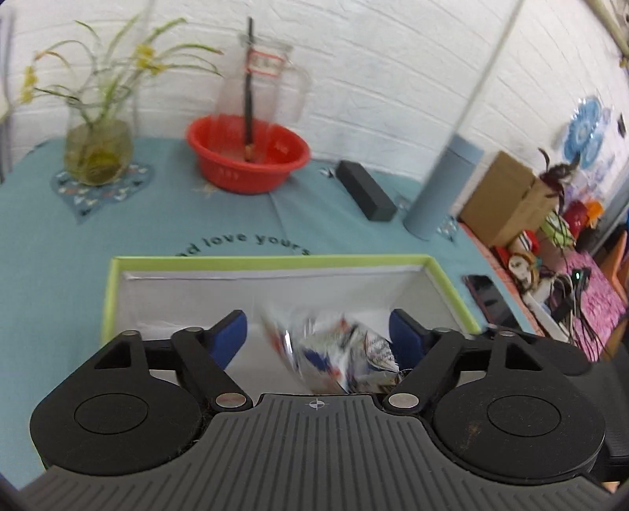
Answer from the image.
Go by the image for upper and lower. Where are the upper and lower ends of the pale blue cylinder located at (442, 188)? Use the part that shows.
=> (468, 141) and (414, 235)
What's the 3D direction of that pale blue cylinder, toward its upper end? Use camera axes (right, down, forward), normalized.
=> (0.30, -0.72, -0.62)
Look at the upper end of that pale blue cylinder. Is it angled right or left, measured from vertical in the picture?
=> Right
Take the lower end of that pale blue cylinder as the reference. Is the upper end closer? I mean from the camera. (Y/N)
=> Y
